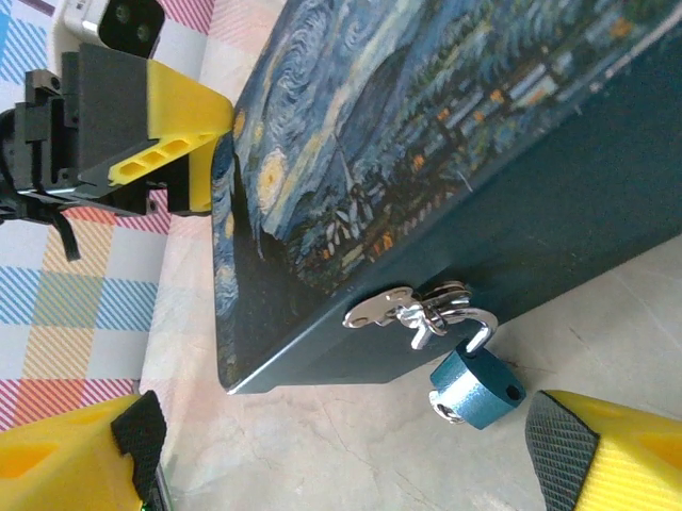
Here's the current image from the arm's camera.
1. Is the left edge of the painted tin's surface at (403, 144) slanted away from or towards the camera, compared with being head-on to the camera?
Away.
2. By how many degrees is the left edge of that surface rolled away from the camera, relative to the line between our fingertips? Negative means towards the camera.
55
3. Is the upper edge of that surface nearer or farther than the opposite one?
Farther.
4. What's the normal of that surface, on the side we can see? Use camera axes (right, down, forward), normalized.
[-0.82, -0.14, -0.55]
